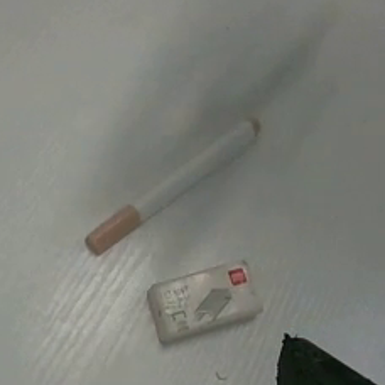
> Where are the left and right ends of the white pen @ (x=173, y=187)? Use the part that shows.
(x=88, y=247) and (x=260, y=125)
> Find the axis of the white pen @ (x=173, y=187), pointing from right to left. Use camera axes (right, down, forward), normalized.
[-0.74, 0.53, -0.41]
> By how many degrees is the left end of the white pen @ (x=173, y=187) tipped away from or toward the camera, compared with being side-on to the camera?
24° toward.
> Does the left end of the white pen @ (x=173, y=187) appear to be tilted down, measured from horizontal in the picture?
Yes.
